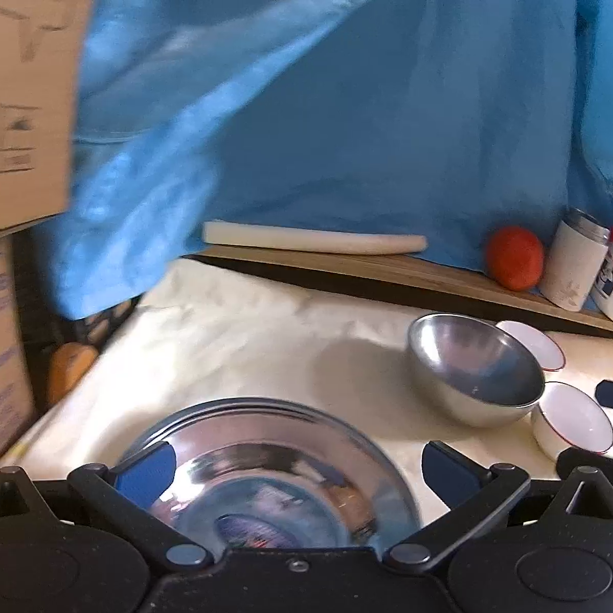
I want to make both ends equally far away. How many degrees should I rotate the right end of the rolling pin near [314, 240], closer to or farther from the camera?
turn it closer to the camera by 14 degrees
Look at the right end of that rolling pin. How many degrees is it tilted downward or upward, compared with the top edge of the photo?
downward by 4 degrees
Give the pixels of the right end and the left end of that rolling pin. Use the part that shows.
[426, 251] and [202, 235]
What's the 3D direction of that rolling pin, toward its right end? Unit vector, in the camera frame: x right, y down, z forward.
(0.98, 0.03, 0.20)
